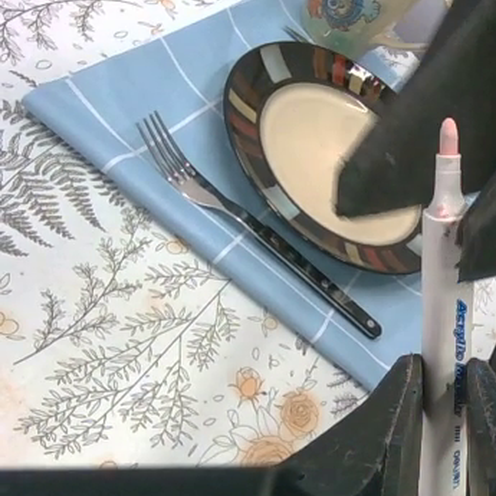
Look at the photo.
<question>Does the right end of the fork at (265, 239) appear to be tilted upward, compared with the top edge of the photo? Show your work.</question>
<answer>Ends: right (382, 331); left (130, 131)
Result: no</answer>
